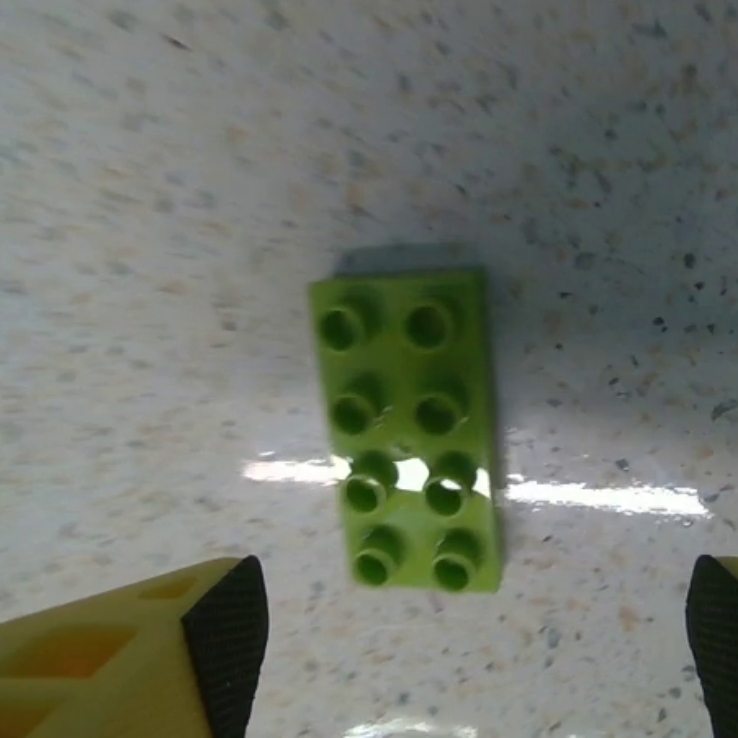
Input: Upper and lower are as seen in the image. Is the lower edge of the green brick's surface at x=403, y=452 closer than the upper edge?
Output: nope
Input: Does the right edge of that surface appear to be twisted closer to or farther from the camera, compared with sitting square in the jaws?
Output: closer
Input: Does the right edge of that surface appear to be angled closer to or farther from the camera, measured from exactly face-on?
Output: closer
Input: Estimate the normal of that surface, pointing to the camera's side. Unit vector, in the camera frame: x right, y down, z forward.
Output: [-0.38, 0.30, -0.87]
